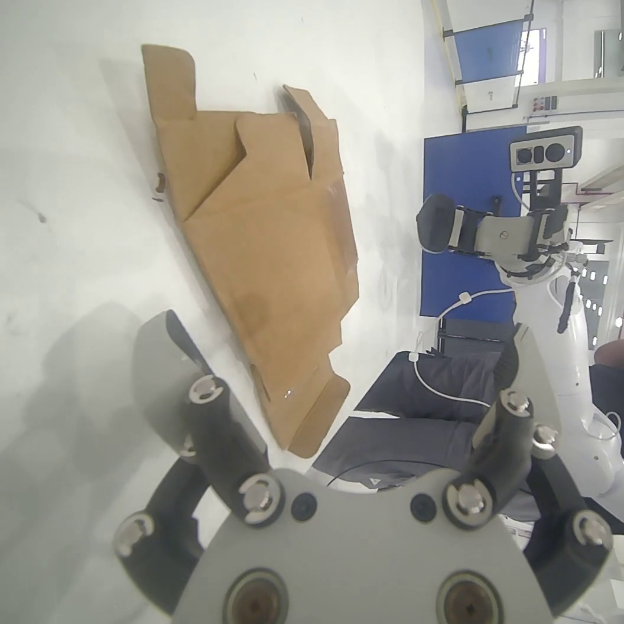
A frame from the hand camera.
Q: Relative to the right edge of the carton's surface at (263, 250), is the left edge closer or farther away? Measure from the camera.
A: Closer
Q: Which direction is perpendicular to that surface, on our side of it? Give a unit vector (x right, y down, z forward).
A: (0.78, 0.14, -0.62)
